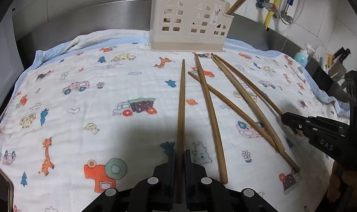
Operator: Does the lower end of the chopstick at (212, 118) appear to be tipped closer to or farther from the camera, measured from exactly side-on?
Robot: closer
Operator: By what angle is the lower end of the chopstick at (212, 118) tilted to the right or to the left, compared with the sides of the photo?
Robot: right by 13°
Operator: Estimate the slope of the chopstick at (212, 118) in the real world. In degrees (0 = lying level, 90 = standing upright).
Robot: 1°
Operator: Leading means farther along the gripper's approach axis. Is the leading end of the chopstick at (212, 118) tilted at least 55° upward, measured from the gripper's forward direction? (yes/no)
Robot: no
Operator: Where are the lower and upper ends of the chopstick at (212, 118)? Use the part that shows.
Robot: (225, 184) and (195, 53)
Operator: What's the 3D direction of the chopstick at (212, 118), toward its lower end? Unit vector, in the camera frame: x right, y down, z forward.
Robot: [0.04, 0.73, -0.68]
